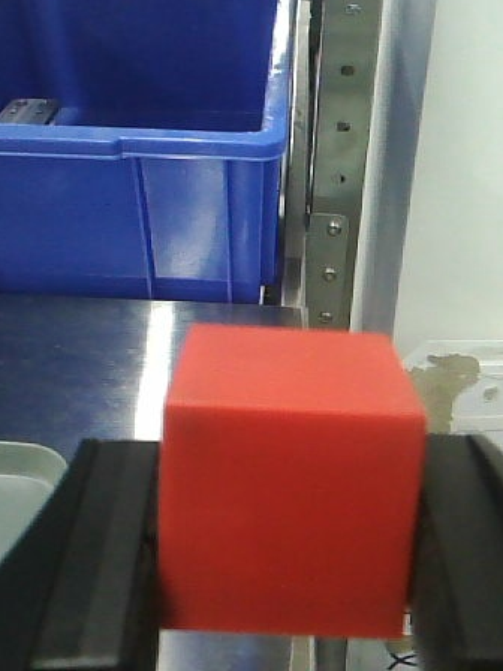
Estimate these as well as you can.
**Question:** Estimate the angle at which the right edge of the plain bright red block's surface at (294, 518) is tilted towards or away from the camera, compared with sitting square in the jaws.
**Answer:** 0°

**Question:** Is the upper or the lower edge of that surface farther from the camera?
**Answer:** Lower

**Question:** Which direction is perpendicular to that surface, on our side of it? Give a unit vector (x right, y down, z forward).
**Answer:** [-0.03, 0.39, -0.92]

